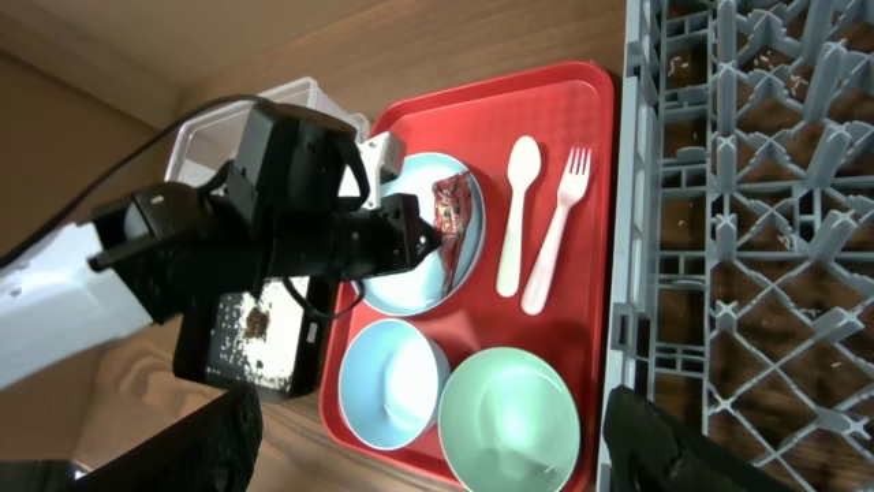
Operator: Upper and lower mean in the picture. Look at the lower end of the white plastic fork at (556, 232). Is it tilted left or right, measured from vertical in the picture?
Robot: Left.
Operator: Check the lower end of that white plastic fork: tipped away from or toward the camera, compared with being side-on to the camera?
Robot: Toward the camera.
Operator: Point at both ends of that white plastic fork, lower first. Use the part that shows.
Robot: (527, 313) and (585, 148)
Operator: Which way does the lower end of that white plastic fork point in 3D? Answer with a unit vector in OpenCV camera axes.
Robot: x=-0.35, y=0.93, z=-0.07
